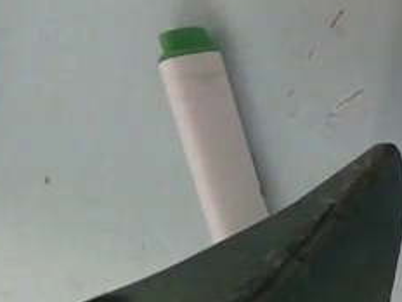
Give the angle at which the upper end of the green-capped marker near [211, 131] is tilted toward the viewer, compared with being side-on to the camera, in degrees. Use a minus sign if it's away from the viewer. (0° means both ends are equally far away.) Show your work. Ends: upper [182, 27]; lower [241, 233]
Axis, lower to upper (right, down, forward): x=-0.27, y=-0.96, z=0.01
Result: -2
